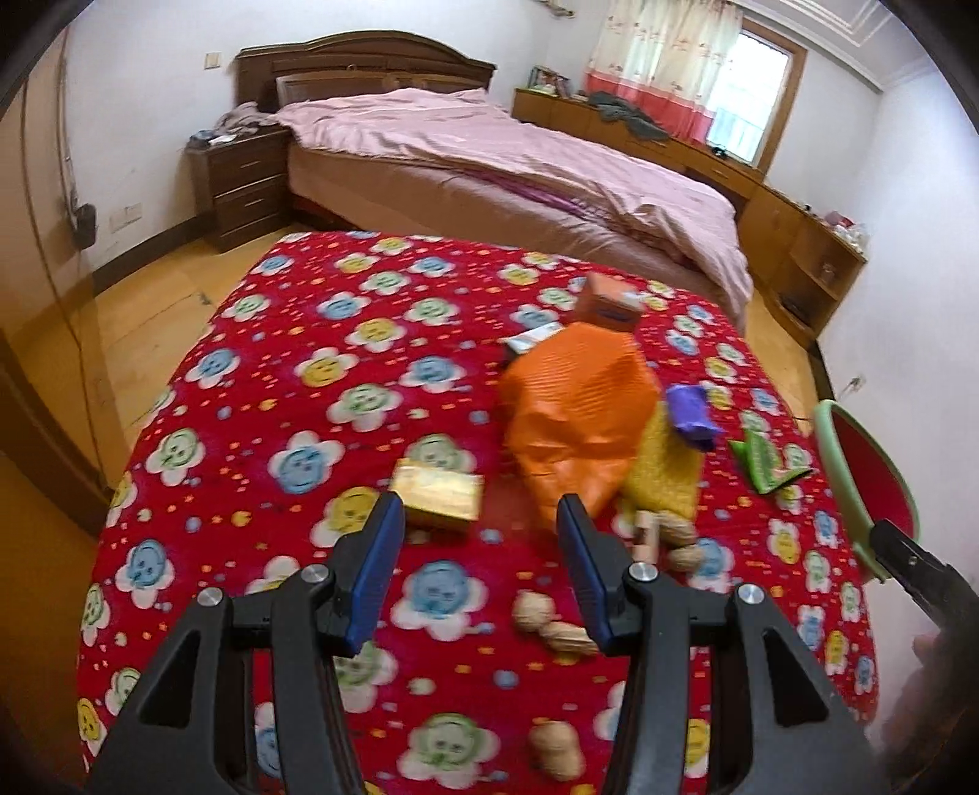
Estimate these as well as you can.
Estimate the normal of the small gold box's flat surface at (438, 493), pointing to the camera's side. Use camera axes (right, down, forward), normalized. x=0.24, y=-0.66, z=-0.71
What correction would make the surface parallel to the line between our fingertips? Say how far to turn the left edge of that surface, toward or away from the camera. Turn it away from the camera by 12°
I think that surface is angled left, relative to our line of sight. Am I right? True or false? False
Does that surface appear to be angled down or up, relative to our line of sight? Up
